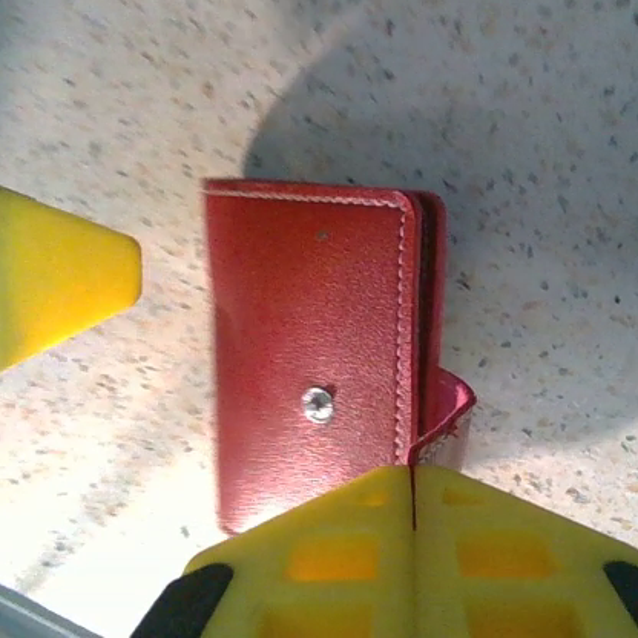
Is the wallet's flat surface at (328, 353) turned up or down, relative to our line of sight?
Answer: Down
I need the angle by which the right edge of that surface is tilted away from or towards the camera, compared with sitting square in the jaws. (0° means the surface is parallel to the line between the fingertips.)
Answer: Towards by 23°
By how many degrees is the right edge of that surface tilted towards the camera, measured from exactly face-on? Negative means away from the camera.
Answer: 31
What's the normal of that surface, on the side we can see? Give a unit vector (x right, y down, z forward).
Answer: (-0.52, 0.21, -0.83)
